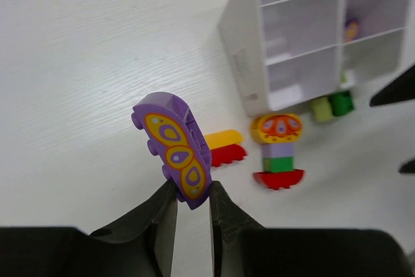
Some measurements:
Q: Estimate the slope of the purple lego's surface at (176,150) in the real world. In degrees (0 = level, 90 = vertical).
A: 27°
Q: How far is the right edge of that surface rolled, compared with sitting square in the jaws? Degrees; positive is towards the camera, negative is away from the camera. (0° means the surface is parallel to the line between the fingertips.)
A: 1
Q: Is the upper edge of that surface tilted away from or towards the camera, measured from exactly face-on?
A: towards
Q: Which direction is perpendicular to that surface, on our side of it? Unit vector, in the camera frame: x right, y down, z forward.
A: [-0.01, 0.35, -0.94]
